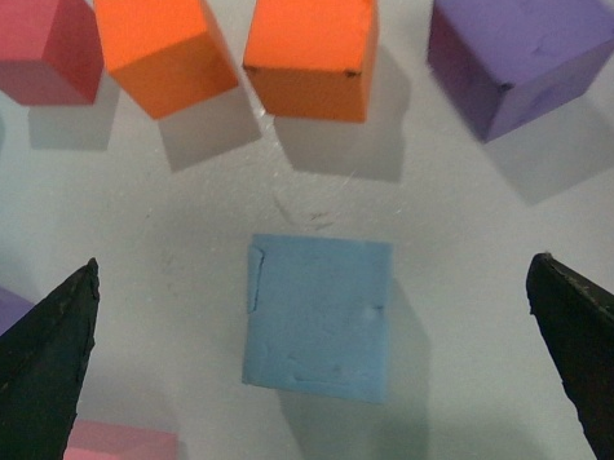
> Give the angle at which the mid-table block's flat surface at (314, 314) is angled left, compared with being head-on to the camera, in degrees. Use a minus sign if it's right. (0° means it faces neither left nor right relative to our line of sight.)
8
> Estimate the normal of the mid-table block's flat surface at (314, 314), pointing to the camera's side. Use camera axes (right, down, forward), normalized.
(-0.16, -0.24, -0.96)
